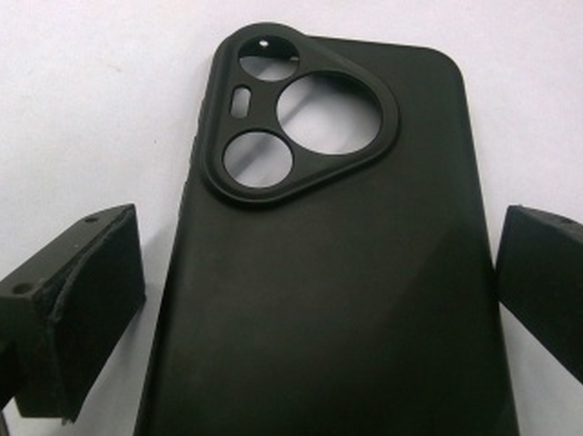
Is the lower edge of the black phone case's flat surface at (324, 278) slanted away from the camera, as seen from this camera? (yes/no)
no
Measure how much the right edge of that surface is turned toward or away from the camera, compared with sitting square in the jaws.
2° away from the camera
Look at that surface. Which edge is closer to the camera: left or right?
the left edge
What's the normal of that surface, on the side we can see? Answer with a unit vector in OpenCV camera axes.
(0.07, -0.38, -0.92)
